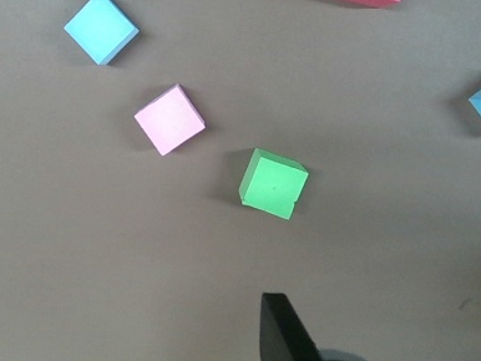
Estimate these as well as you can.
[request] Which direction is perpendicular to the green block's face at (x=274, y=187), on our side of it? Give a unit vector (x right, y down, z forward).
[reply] x=0.08, y=0.24, z=-0.97
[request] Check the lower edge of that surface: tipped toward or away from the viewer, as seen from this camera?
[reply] away
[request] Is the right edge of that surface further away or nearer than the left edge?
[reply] further away
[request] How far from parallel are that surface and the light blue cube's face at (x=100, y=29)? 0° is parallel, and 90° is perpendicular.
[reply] 2°
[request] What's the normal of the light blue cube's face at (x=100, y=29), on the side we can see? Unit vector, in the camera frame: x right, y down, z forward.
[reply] x=0.12, y=0.26, z=-0.96
